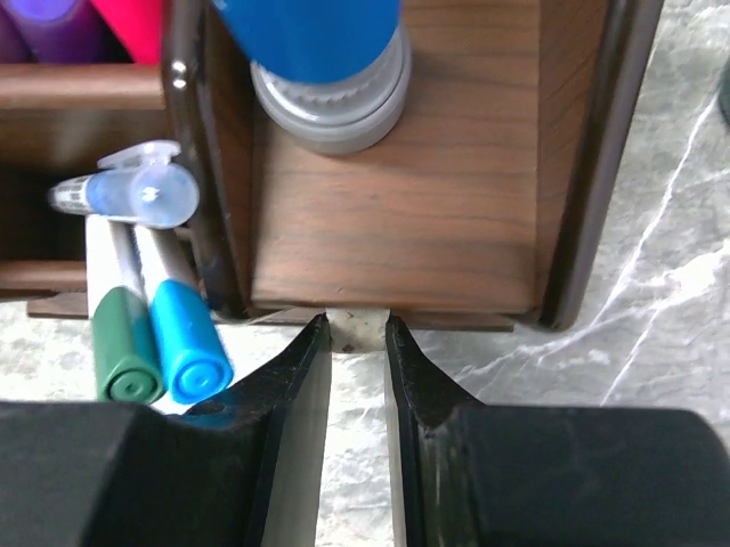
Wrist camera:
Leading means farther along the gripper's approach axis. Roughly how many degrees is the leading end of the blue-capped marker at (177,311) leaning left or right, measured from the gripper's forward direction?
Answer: 30° left
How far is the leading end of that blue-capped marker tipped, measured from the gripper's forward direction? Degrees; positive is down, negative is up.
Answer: 9
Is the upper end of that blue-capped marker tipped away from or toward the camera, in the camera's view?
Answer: Away from the camera
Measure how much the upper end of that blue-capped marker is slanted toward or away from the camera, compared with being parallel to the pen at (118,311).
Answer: 2° toward the camera
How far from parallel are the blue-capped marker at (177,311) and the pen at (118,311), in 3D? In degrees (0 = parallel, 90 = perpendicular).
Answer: 2°
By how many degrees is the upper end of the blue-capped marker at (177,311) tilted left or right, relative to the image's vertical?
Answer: 18° left
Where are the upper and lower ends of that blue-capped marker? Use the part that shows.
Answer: (149,223) and (205,398)
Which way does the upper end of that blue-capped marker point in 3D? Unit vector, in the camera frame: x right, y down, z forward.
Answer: [-0.48, -0.57, 0.67]
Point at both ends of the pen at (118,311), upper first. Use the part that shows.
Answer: (104,215) and (132,407)
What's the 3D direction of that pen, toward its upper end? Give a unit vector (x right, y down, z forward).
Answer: [-0.47, -0.55, 0.69]
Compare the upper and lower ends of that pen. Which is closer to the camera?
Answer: The lower end
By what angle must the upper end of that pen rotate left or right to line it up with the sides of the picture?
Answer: Turn it 8° right
